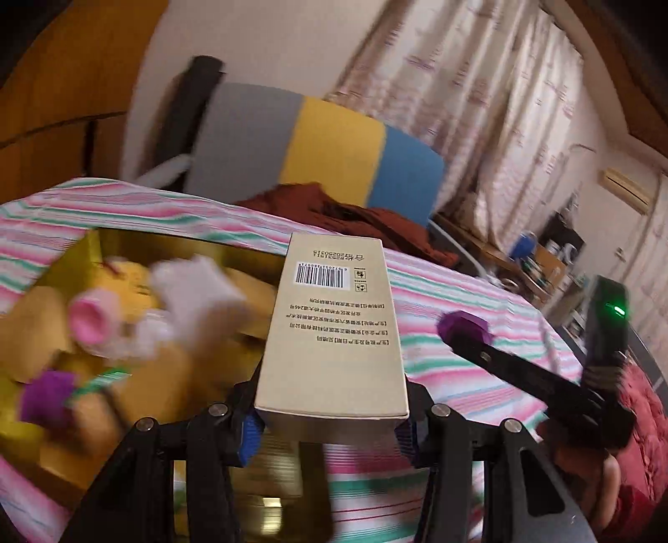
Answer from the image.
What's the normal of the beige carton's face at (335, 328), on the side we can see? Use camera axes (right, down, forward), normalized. [0.07, -0.75, -0.66]
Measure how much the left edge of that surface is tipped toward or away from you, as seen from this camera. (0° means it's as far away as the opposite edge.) Toward by 5°
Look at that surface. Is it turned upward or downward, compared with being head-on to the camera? Up
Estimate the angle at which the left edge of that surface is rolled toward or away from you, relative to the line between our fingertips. Toward by 2°
